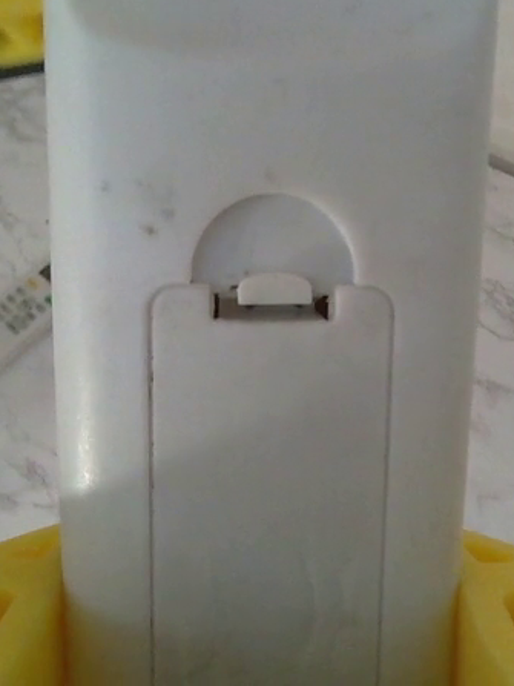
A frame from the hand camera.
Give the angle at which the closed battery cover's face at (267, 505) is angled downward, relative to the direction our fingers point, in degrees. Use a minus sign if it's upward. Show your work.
Normal (right, down, forward): x=0.06, y=0.13, z=-0.99
Fingers: x=0.01, y=-0.45, z=0.89
Result: -19
